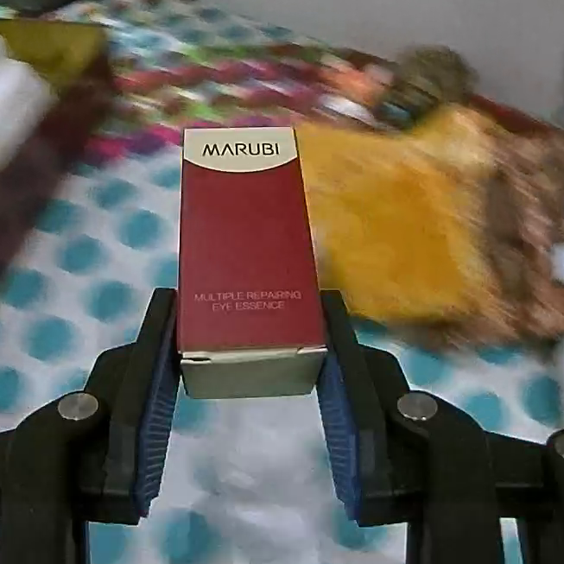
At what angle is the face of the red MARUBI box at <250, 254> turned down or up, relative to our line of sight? Up by 31°
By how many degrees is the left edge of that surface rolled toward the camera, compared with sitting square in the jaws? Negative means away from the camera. -1
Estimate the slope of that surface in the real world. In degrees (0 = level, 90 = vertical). 7°
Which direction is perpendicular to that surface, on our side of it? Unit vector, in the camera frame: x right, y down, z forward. x=0.04, y=-0.46, z=-0.88
